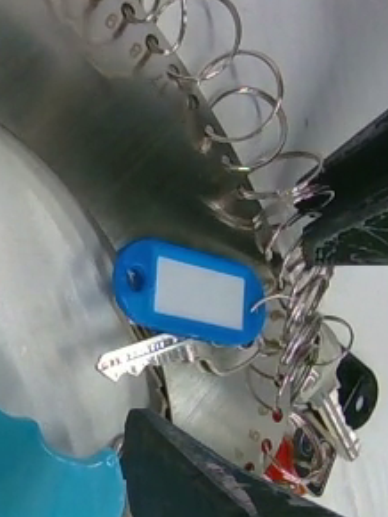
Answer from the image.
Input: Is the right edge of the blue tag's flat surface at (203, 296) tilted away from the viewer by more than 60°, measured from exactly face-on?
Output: No
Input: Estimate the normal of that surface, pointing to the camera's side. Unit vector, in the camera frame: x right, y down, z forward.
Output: (0.67, -0.11, -0.74)
